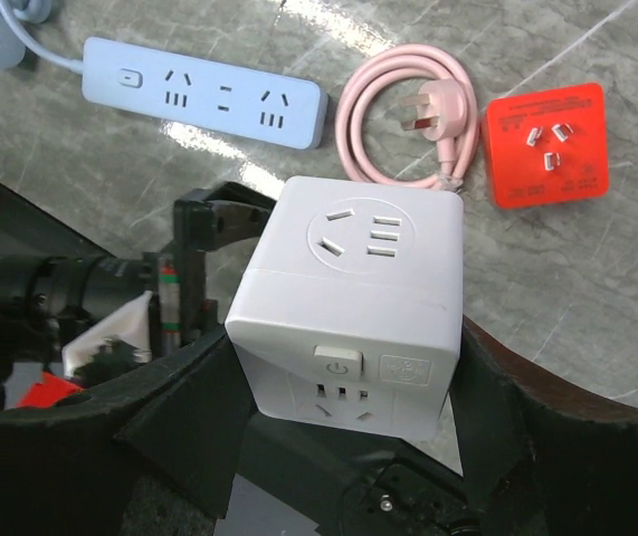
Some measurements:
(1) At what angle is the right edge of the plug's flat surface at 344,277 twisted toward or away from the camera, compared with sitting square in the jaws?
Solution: 0 degrees
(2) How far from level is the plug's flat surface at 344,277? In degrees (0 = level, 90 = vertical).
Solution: 53 degrees
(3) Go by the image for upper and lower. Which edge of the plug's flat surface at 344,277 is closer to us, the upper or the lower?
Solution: lower
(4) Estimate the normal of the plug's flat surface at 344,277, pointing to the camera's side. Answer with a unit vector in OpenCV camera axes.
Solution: [-0.09, -0.64, -0.77]
